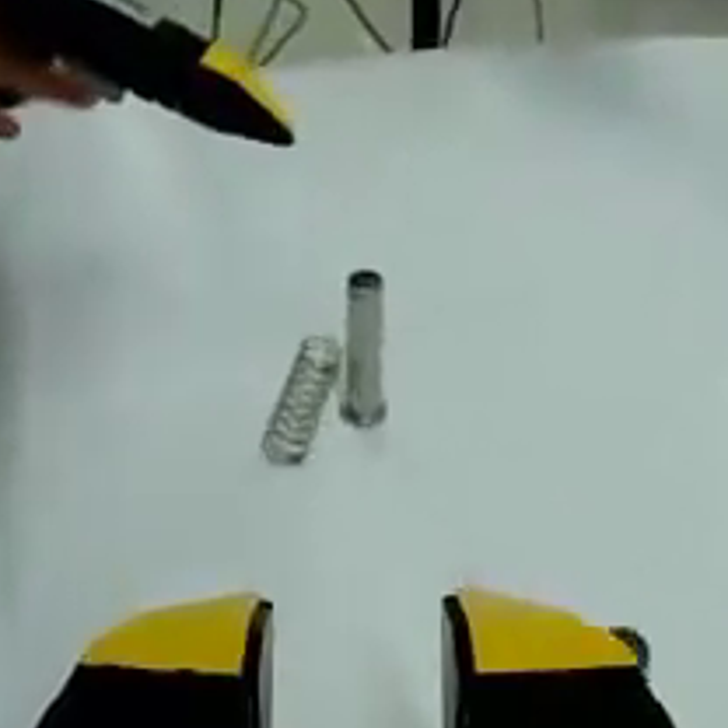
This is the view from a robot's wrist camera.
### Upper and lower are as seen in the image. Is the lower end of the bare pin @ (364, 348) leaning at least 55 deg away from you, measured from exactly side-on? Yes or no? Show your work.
Ends: lower (361, 425); upper (366, 271)
Axis, upper to lower (right, down, forward): (-0.02, 0.73, 0.68)
Result: no

